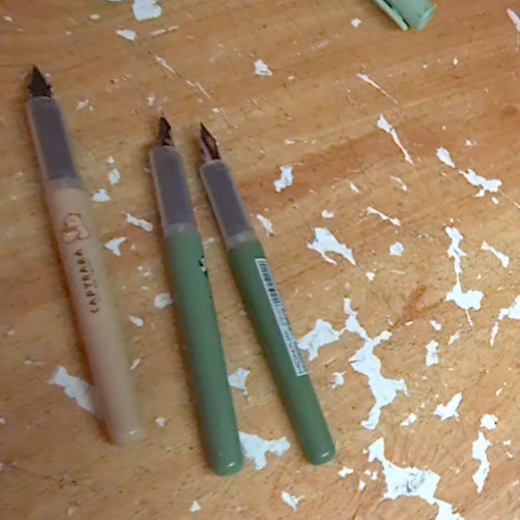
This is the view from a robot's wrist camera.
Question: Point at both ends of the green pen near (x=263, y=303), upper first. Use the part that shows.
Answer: (x=197, y=126) and (x=324, y=463)

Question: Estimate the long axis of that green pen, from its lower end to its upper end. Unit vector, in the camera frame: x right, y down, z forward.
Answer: (-0.32, -0.90, 0.31)

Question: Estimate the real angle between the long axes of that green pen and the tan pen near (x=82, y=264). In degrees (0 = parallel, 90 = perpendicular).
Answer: 6 degrees

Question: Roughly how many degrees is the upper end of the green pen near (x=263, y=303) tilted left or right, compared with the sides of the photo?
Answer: left by 21 degrees

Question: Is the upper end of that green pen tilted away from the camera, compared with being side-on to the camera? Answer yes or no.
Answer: yes

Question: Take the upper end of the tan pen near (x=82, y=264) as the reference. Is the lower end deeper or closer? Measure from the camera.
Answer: closer

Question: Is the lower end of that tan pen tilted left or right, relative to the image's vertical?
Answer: right

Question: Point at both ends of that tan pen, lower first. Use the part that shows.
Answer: (x=128, y=442) and (x=32, y=66)

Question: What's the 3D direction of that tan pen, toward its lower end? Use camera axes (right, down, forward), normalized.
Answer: (0.23, 0.93, -0.29)

